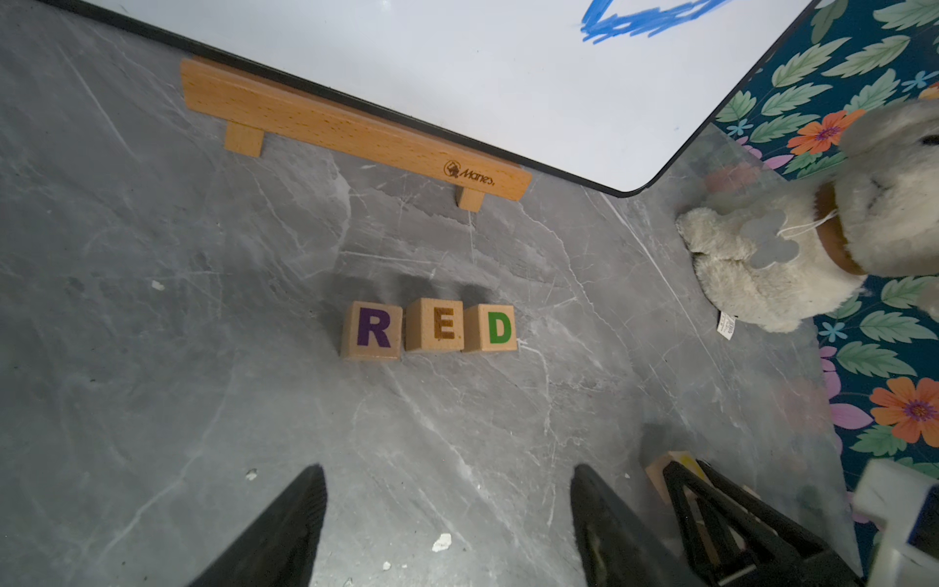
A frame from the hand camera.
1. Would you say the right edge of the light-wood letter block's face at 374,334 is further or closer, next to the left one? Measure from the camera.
further
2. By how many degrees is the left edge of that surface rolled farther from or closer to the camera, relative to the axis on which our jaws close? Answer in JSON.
{"direction": "closer", "degrees": 26}
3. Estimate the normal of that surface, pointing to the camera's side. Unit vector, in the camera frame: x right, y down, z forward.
(0.48, -0.21, -0.85)
